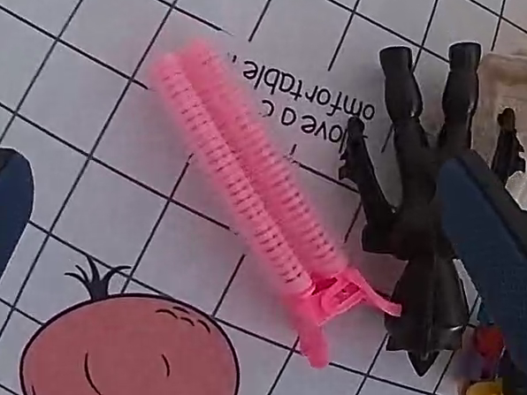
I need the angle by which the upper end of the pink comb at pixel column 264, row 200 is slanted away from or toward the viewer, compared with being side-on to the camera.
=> 5 degrees toward the viewer
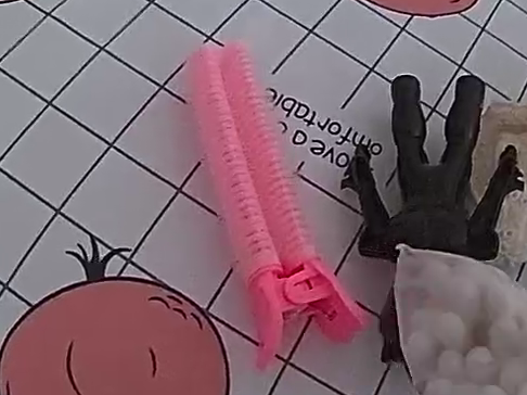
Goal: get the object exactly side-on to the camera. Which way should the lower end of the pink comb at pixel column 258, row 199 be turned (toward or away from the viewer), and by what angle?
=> turn it 26 degrees away from the viewer
